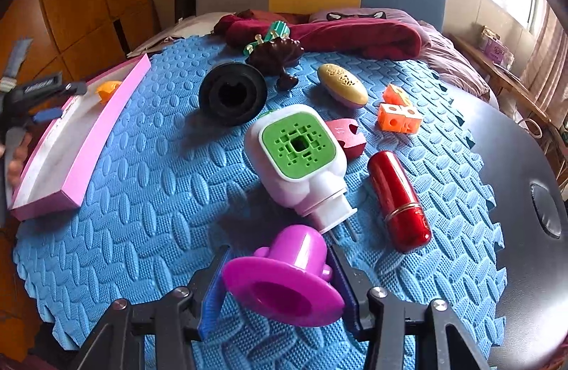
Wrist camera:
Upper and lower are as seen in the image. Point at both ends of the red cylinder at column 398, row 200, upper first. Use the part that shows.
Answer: column 379, row 151 and column 412, row 251
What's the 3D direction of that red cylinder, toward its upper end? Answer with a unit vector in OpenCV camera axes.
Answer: [-0.04, -0.82, 0.58]
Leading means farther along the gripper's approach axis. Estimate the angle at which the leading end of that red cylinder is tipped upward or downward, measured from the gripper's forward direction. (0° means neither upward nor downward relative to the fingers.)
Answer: 42° upward.
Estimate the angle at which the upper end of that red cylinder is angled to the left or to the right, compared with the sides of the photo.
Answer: 18° to the left.
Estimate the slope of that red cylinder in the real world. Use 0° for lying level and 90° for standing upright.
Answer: 1°.
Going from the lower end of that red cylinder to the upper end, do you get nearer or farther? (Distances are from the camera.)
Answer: Farther.
